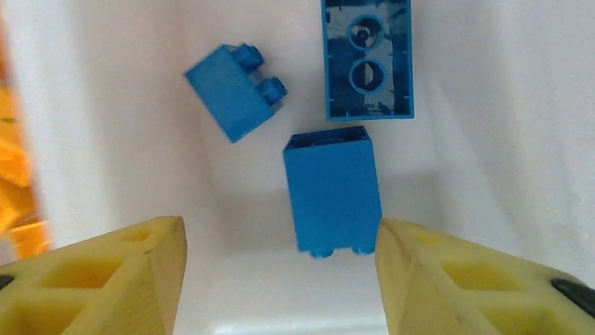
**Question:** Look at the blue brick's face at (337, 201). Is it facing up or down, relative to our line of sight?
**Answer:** Down.

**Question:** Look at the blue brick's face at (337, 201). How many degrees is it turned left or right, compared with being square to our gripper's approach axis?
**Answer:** 2 degrees left.

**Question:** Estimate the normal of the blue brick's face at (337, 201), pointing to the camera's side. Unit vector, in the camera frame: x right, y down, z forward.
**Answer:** x=0.00, y=0.29, z=-0.96

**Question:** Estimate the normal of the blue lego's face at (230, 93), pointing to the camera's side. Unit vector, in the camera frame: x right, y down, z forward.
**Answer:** x=-0.07, y=0.25, z=-0.97

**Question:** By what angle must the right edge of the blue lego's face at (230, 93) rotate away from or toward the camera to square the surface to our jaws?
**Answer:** Turn it 6 degrees away from the camera.

